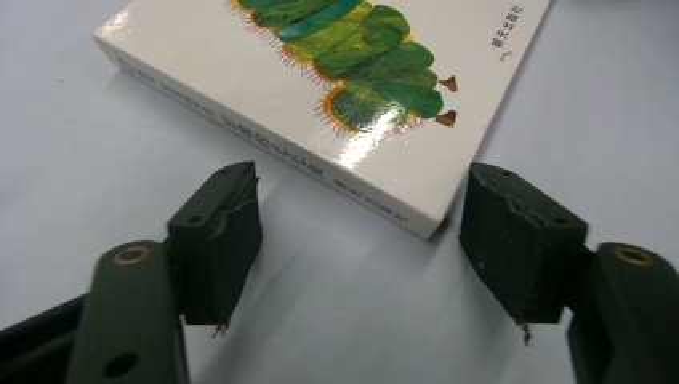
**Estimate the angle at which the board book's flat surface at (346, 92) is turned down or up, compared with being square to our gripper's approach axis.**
Up by 42°.

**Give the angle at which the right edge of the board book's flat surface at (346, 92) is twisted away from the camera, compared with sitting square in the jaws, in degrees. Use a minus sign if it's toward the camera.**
3

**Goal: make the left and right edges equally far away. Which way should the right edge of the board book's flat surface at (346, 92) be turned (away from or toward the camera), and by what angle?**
Turn it toward the camera by 6°.

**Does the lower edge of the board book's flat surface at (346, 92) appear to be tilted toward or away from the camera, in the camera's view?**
Toward.

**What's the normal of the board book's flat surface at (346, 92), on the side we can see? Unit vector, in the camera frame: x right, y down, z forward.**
(0.06, -0.42, -0.91)

